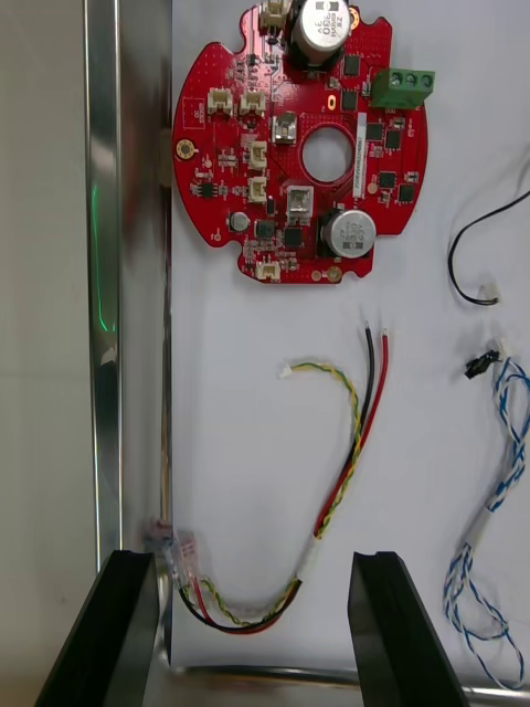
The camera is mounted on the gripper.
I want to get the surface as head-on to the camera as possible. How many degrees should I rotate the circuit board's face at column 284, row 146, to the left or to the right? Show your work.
Normal (right, down, forward): (0.15, 0.27, -0.95)
Result: turn it left by 11°

